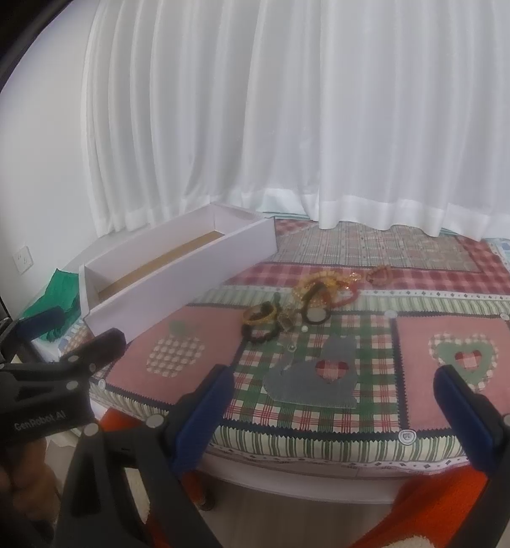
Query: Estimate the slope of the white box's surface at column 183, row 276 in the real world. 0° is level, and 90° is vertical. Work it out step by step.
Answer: Normal (right, down, forward): [0.61, 0.32, -0.72]
Up: [-0.17, -0.84, -0.51]
Result: 90°
